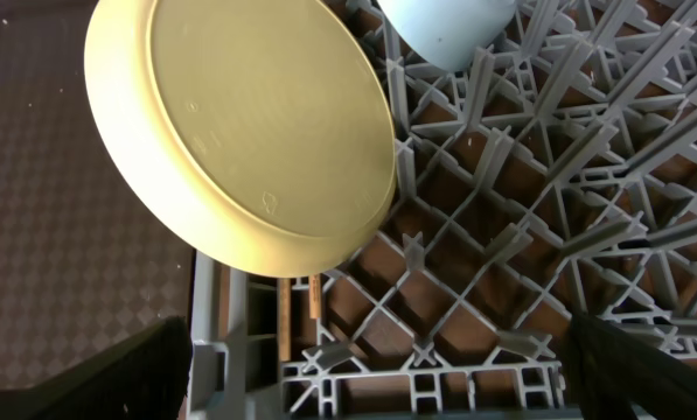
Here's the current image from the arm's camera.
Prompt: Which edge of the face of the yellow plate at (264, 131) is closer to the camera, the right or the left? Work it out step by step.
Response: Normal (right, down, forward): (0.70, -0.25, -0.67)
Result: Left

